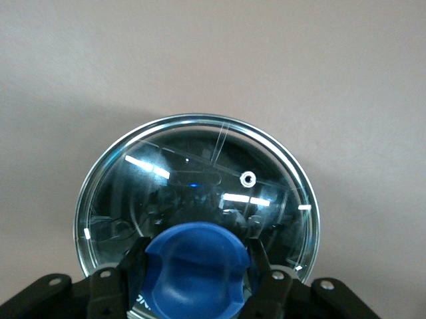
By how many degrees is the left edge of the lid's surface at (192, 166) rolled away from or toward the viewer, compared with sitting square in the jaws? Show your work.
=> Normal (right, down, forward): (0.03, 0.06, -1.00)
Line between the fingertips: (1.00, -0.02, -0.01)
Result: 2° toward
